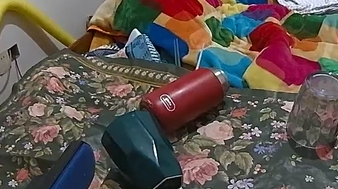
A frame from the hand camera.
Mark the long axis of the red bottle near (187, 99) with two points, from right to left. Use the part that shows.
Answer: (227, 77) and (147, 120)
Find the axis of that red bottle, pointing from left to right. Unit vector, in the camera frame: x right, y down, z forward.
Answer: x=0.80, y=-0.41, z=0.43
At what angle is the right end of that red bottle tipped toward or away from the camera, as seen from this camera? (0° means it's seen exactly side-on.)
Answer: 29° away
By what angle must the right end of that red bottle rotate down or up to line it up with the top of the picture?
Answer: turn it 29° down
